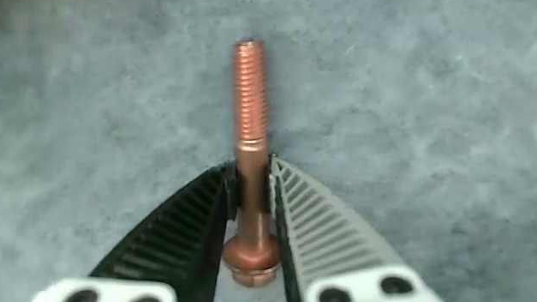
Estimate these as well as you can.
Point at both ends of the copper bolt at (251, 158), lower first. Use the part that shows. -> (254, 286) and (249, 40)
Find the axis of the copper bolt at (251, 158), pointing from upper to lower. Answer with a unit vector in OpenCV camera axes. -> [0.01, 0.93, 0.36]
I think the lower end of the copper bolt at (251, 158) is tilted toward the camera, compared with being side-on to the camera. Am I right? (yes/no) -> No.
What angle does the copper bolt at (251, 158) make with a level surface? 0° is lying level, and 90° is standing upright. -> 5 deg.
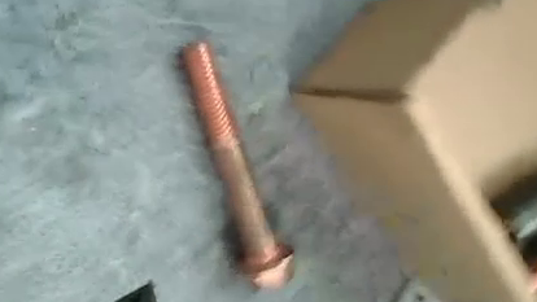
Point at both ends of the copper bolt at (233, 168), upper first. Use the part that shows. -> (191, 43) and (274, 288)
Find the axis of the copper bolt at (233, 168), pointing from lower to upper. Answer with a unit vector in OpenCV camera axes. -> [-0.29, -0.92, -0.27]
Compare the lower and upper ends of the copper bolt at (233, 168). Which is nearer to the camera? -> Upper.
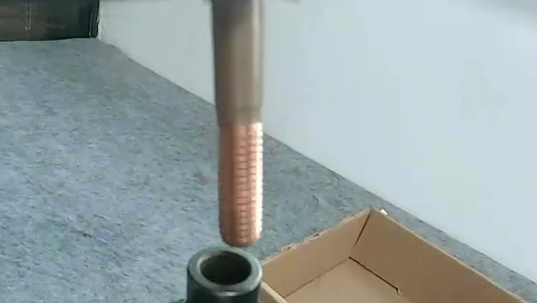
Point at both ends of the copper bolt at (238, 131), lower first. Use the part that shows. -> (241, 246) and (236, 0)
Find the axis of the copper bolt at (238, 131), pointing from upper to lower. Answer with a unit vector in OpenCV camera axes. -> [0.00, 0.98, 0.20]
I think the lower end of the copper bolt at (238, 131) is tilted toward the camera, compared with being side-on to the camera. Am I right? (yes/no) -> No.
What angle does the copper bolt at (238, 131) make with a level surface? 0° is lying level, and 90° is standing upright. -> 71 deg.
